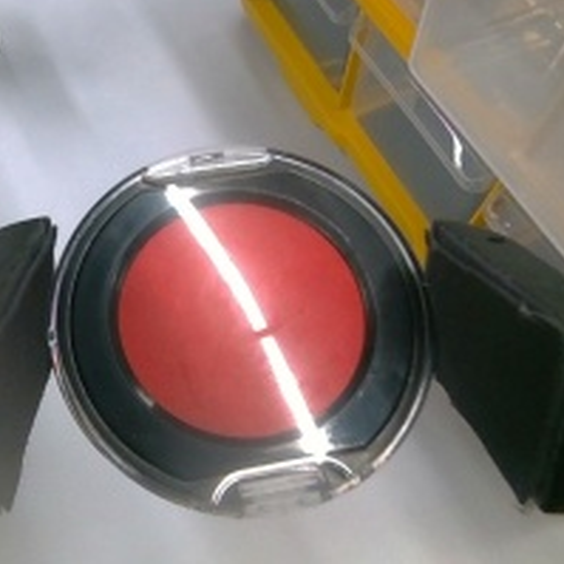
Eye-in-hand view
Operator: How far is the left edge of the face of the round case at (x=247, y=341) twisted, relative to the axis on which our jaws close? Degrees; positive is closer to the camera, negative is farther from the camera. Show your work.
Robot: Normal (right, down, forward): (0.15, -0.15, -0.98)
Line between the fingertips: (0.99, 0.00, 0.16)
Result: -1
